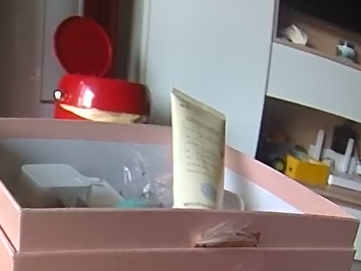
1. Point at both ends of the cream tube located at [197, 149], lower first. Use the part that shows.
[199, 209] and [194, 89]
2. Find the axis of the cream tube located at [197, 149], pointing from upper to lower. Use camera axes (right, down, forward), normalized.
x=-0.01, y=0.69, z=-0.72
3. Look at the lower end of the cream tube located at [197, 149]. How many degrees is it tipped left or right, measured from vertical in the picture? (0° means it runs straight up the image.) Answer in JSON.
{"direction": "right", "degrees": 2}
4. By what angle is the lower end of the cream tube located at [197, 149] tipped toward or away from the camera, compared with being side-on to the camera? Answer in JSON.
{"direction": "toward", "degrees": 45}
